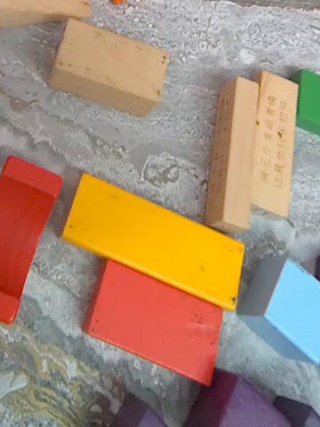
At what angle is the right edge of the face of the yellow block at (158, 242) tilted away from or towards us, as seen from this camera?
18 degrees away

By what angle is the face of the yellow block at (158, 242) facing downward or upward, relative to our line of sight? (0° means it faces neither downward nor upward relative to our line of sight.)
5 degrees up

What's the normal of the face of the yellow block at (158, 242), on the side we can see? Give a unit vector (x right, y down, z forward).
[0.31, -0.12, -0.94]

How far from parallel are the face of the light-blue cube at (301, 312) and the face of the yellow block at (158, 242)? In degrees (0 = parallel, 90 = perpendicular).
1 degree

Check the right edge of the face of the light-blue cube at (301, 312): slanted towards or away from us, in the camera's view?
away

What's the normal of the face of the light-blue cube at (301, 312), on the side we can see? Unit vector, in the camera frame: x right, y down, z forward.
[0.30, -0.13, -0.94]

